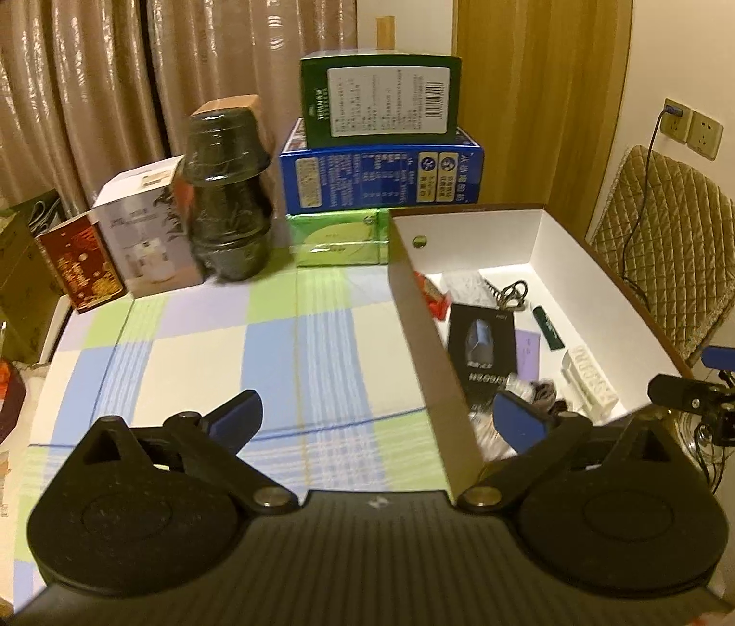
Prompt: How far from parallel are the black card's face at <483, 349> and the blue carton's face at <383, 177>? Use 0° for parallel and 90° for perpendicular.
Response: 90°.

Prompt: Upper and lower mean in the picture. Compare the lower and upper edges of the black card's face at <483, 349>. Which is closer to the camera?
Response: The lower edge.

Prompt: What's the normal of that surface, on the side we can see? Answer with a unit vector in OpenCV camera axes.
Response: (-0.02, -0.72, -0.69)

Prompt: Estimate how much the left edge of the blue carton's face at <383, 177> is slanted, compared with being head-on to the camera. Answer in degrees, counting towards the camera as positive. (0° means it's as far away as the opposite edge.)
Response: 6

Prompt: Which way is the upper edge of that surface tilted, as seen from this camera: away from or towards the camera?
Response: Towards the camera.

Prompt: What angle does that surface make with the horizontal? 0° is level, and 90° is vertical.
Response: 89°.

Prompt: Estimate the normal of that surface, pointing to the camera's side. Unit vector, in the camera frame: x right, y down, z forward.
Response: (0.07, 0.69, -0.72)

